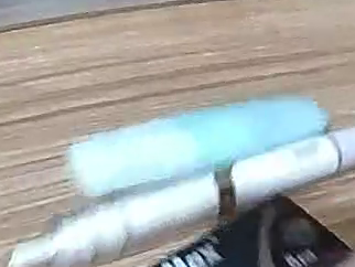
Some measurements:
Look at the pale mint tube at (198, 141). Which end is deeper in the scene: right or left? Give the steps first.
Ends: left (71, 176); right (325, 108)
Axis, right to left (right, down, forward): x=-0.85, y=0.23, z=-0.47
Result: right
